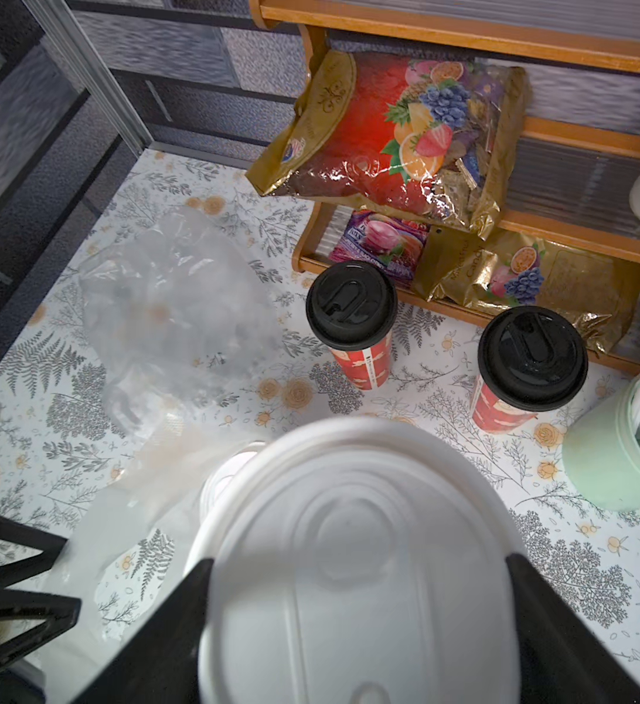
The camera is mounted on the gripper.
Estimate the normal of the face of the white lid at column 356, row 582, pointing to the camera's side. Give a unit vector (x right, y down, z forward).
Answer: (-0.12, -0.42, -0.90)
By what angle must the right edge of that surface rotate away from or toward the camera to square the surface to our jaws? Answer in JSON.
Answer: {"turn": "away", "degrees": 2}
